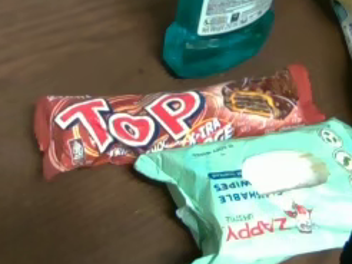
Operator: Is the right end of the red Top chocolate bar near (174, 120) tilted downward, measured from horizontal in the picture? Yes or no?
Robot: no
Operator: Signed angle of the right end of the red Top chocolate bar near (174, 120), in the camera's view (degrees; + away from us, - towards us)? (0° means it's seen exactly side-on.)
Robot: 16
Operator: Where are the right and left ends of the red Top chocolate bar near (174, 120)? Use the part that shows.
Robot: (319, 95) and (36, 143)
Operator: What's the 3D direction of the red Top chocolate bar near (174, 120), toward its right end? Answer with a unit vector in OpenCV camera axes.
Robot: (0.95, -0.17, 0.26)
